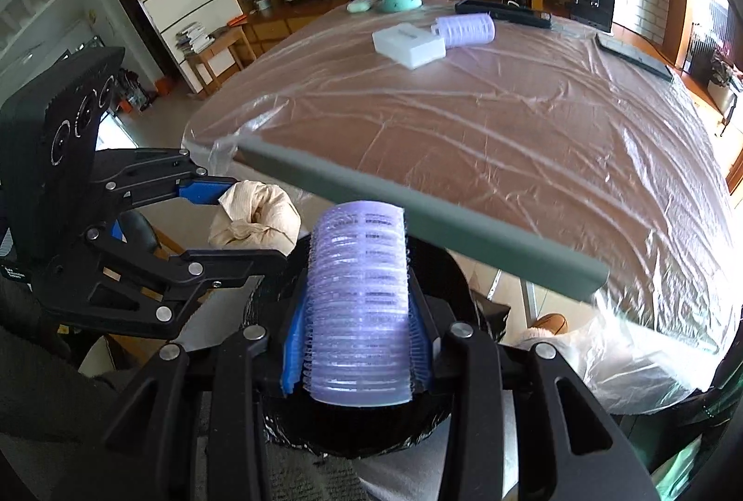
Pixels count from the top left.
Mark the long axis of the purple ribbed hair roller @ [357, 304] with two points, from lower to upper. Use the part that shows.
[360, 406] and [355, 201]
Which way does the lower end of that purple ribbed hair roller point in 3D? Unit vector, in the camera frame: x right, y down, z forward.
(0.05, 0.92, -0.38)
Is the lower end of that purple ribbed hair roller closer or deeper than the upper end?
Closer
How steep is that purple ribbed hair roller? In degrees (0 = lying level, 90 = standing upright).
3°
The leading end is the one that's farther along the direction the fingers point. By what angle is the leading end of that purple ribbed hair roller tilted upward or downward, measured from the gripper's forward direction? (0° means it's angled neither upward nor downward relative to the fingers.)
45° up
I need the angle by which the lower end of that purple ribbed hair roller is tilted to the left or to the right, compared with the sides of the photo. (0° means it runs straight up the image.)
1° right
